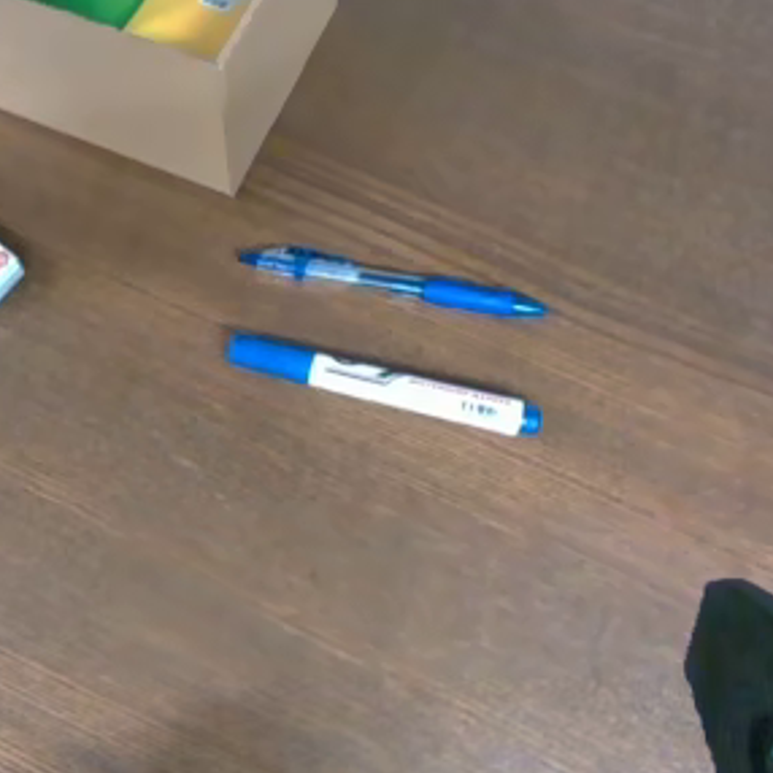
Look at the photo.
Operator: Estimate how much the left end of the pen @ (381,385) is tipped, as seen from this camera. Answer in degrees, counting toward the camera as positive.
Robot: 2
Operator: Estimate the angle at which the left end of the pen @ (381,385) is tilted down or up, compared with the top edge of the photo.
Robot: Up by 15 degrees.
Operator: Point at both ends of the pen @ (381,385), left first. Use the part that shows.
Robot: (228,345) and (541,426)
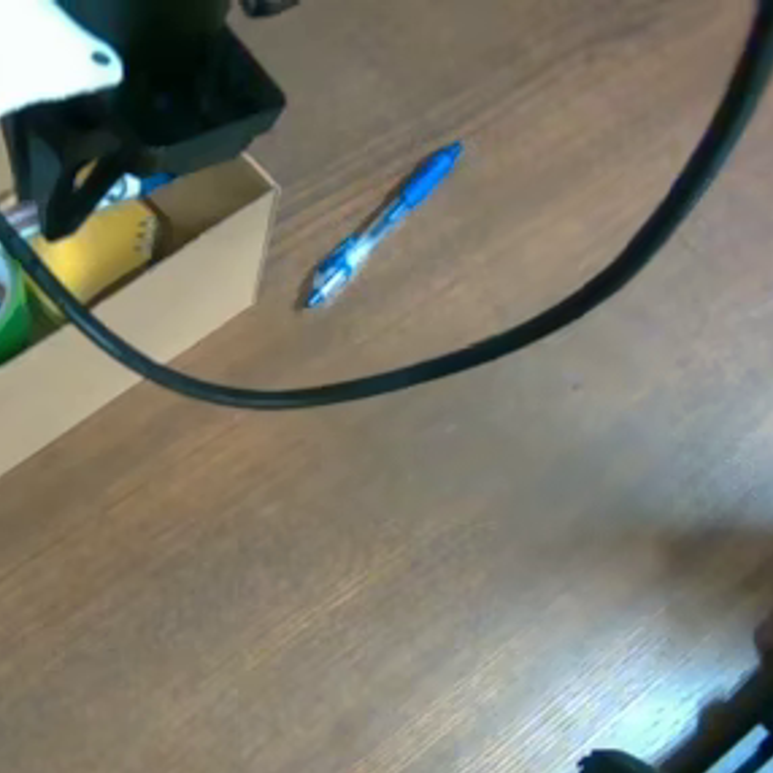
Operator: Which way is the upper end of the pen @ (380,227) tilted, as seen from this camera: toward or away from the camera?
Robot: Away.
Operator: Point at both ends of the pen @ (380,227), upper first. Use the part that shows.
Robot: (461,145) and (305,302)
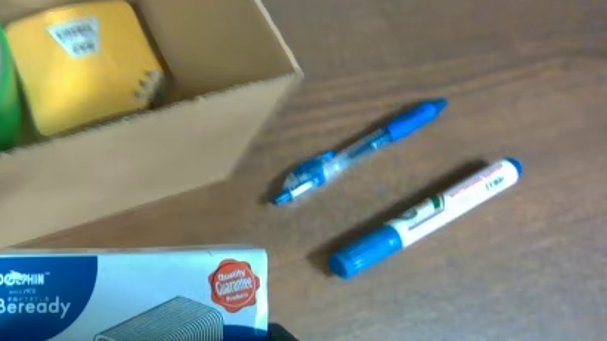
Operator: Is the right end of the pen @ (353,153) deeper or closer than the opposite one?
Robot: Deeper.
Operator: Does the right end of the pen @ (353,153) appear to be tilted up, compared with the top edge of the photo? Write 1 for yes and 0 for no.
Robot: 1
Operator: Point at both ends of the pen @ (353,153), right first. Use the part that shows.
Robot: (447,102) and (270,197)
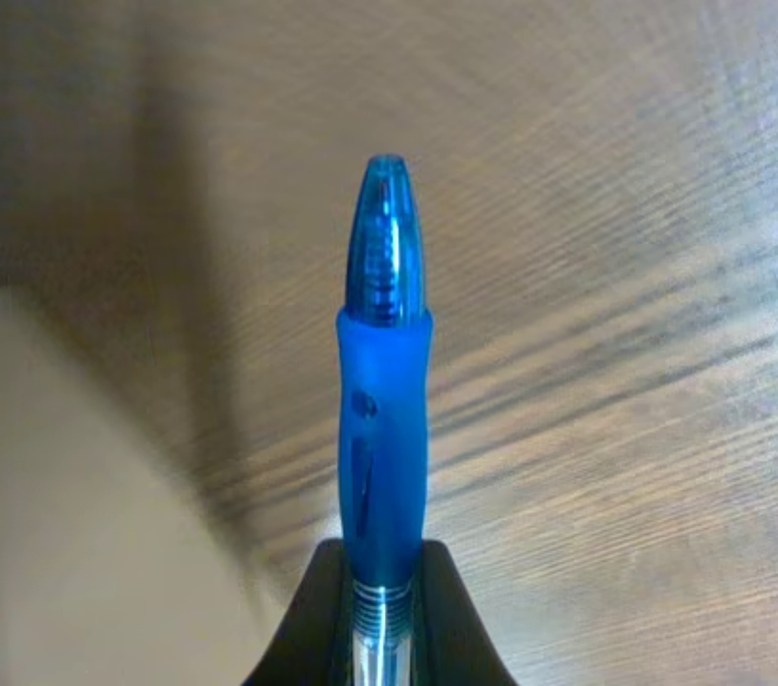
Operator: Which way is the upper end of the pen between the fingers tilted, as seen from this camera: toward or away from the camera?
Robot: Toward.
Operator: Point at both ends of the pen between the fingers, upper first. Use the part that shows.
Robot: (391,157) and (382,685)
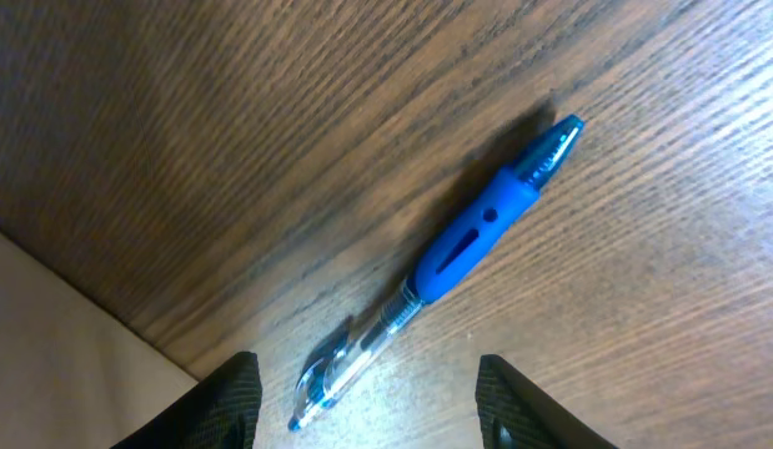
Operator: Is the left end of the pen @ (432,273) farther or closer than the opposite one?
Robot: Farther.
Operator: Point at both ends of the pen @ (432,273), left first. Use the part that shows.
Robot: (283,421) and (583,121)
